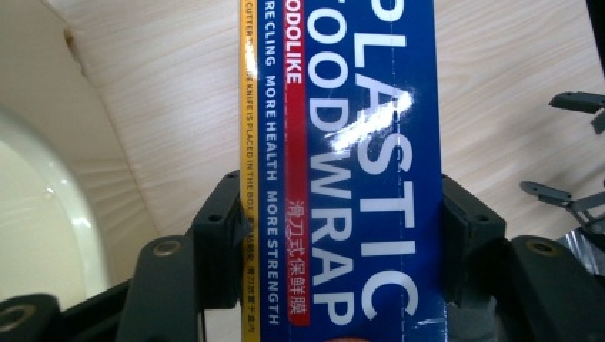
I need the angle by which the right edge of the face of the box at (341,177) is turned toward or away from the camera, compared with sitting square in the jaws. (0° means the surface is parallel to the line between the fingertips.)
4 deg away from the camera
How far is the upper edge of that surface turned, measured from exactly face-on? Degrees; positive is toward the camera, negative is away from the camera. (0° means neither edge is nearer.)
-3
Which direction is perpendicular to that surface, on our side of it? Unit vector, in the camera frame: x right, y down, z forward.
[0.06, -0.08, -1.00]
